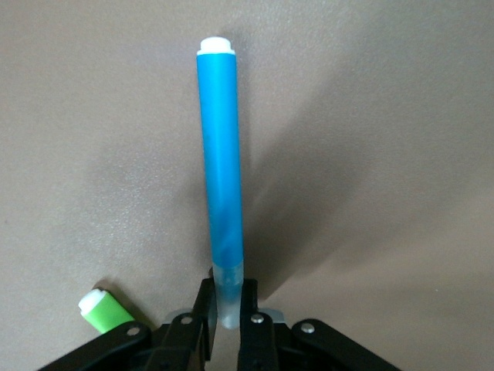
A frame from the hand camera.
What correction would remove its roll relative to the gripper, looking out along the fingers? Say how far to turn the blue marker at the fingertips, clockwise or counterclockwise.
turn it 1° clockwise
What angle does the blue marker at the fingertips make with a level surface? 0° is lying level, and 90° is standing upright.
4°
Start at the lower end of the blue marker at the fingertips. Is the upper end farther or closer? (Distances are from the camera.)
closer
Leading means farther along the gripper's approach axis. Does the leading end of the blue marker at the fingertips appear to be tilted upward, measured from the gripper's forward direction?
no
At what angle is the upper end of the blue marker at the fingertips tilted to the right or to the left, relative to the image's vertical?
4° to the left
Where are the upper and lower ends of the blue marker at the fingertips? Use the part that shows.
(214, 37) and (233, 328)
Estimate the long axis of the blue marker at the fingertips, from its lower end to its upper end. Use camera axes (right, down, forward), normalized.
[-0.03, -0.93, -0.36]
